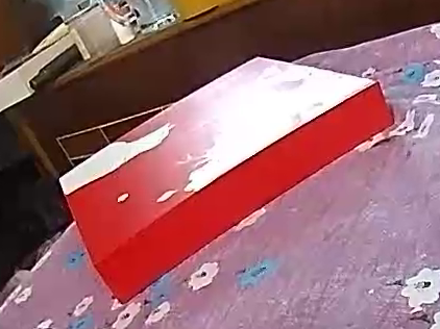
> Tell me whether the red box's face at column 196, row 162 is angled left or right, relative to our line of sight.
left
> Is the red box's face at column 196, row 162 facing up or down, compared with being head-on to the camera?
up
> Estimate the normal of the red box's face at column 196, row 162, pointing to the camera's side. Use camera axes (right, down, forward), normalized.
(-0.44, -0.82, -0.37)
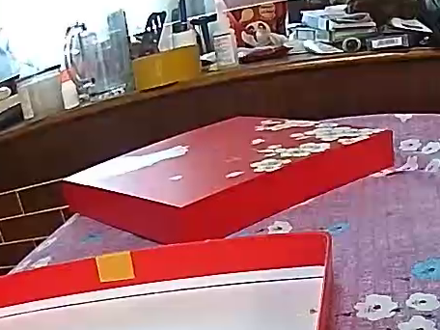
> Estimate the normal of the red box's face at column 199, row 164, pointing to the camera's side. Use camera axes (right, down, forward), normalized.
(-0.23, -0.92, -0.30)
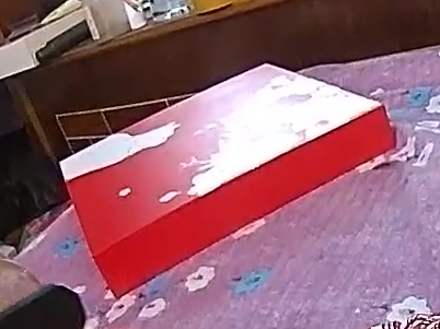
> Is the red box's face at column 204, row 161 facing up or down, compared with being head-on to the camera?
up
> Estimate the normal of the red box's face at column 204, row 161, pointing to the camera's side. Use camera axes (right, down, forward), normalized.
(-0.35, -0.86, -0.37)
